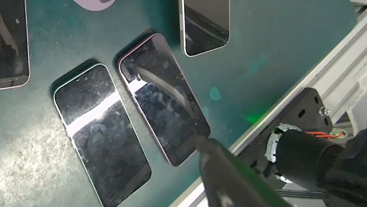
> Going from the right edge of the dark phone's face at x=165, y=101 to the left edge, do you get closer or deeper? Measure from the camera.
closer
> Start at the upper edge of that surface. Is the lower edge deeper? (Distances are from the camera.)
yep
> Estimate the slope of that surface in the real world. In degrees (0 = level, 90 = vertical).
2 degrees
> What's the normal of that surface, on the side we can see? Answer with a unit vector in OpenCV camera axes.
[0.59, 0.21, -0.78]
